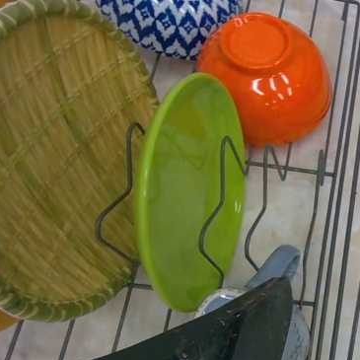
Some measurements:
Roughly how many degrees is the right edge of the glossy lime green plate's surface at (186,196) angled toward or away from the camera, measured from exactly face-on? 64° away from the camera
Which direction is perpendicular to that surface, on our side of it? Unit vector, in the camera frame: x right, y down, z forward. (0.89, 0.07, -0.46)
